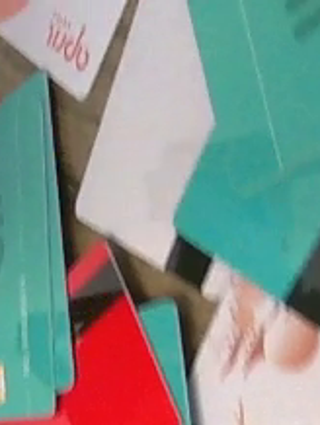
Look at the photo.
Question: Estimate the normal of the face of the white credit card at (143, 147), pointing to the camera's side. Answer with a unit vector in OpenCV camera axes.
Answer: (-0.69, -0.10, -0.72)

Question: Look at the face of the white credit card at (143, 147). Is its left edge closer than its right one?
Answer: no

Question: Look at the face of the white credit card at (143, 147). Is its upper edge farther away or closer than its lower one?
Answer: farther away

